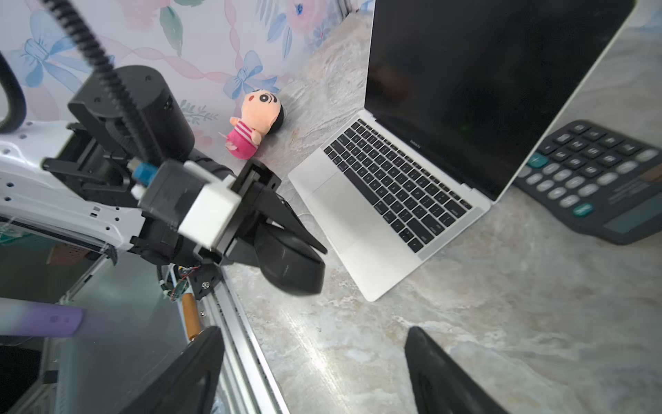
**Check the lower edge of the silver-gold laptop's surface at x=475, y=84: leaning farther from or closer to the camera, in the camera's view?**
farther from the camera

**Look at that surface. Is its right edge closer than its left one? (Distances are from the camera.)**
yes

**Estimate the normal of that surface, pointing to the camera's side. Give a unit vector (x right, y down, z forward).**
(-0.83, 0.45, -0.33)

